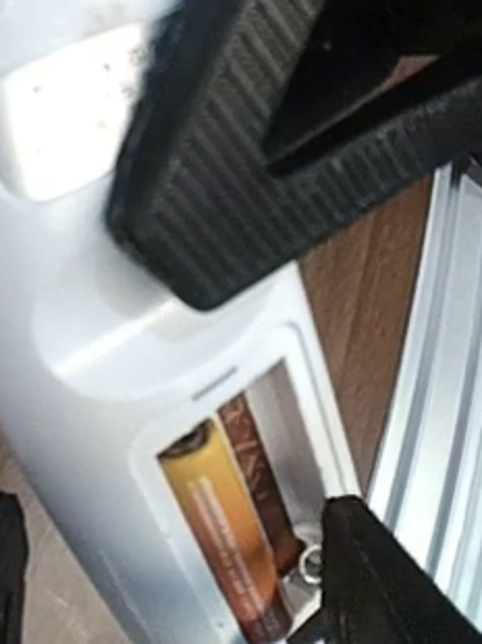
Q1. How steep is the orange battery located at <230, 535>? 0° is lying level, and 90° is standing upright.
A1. 26°.

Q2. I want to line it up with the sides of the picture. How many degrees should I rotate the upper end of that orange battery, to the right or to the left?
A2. Turn it to the right by 23°.

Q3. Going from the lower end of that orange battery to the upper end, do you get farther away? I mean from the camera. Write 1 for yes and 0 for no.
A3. 0

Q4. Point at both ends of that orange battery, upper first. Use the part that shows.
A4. <186, 429> and <275, 642>

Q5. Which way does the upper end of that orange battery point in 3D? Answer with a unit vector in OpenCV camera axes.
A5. x=-0.28, y=-0.84, z=-0.47

